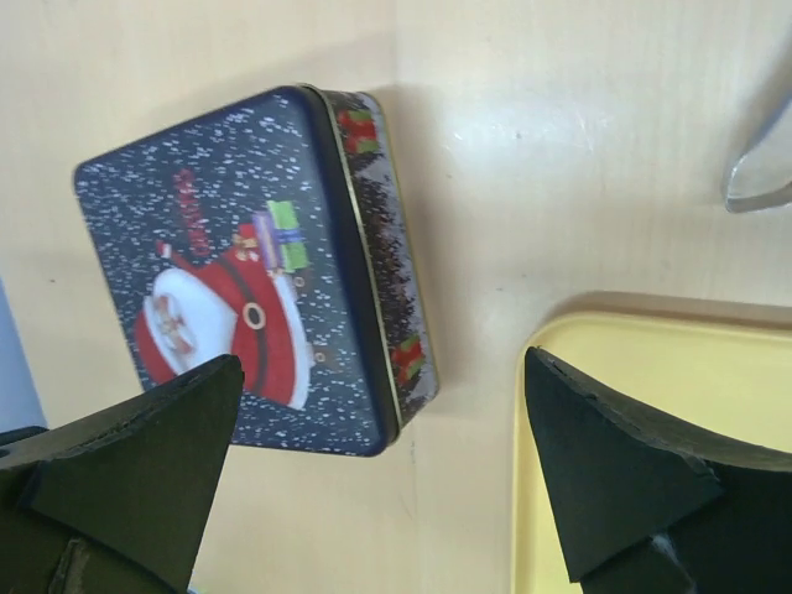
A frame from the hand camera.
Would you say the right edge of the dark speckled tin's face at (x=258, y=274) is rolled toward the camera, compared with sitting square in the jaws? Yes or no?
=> yes
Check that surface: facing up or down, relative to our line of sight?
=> down
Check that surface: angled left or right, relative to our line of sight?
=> left
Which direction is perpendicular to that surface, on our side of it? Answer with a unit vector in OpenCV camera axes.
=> [-0.44, 0.28, -0.85]
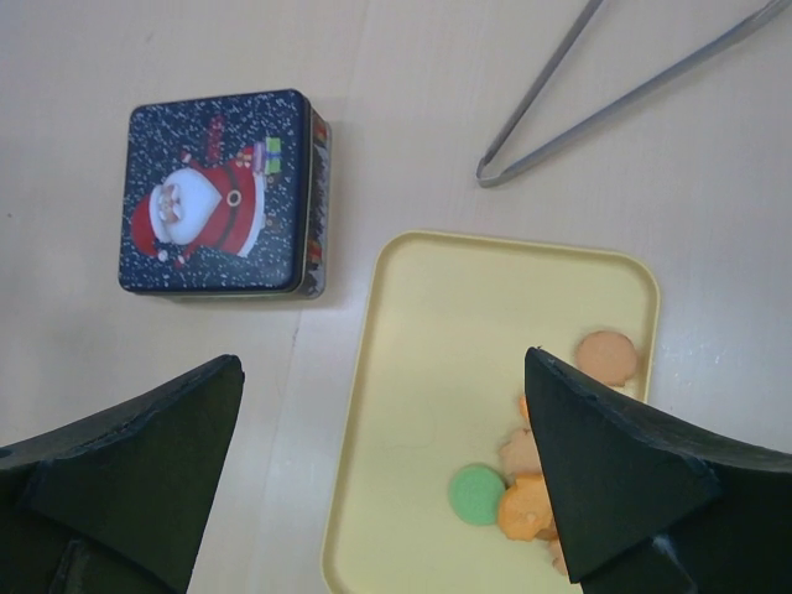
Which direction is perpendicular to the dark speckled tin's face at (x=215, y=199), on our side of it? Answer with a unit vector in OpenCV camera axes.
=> [-0.21, -0.14, -0.97]
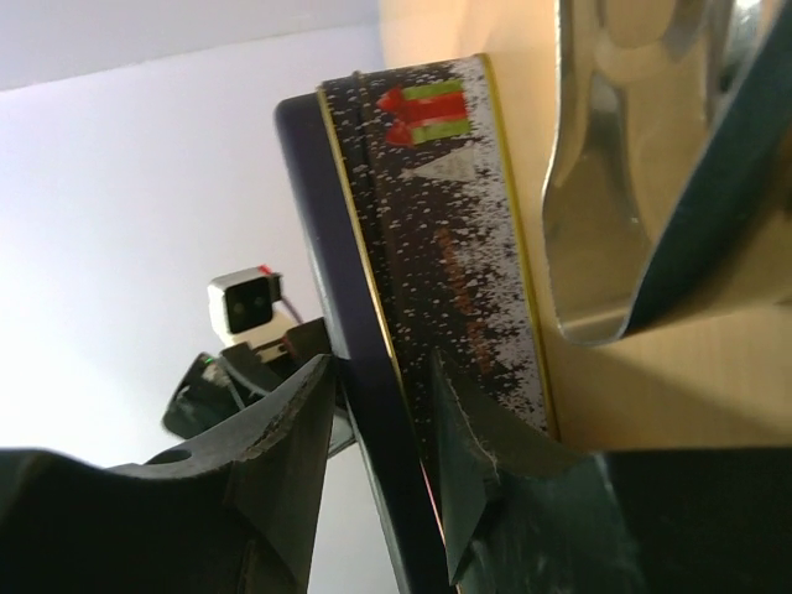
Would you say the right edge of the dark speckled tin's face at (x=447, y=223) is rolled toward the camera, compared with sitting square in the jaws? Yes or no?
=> no
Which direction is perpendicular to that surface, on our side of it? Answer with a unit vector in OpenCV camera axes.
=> [0.13, -0.04, -0.99]
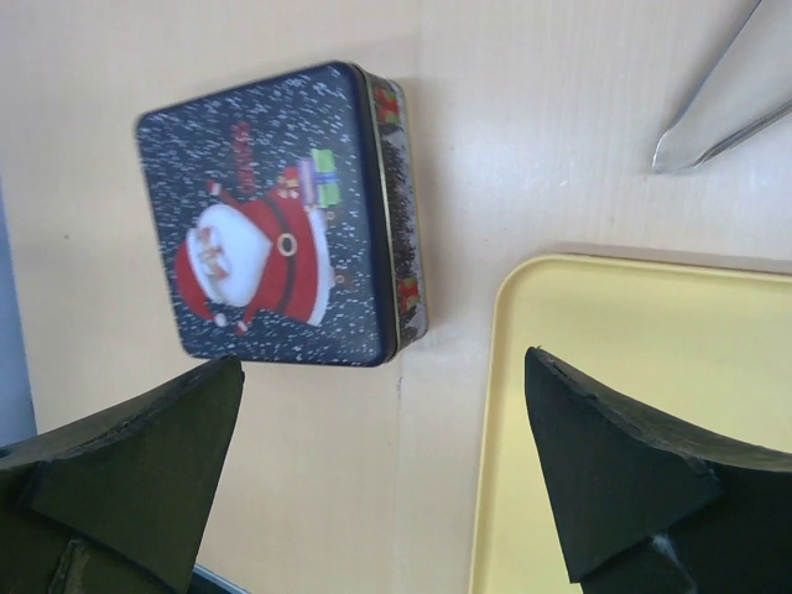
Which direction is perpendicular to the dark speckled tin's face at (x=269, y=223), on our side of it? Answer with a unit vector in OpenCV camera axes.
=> [-0.39, 0.18, -0.90]
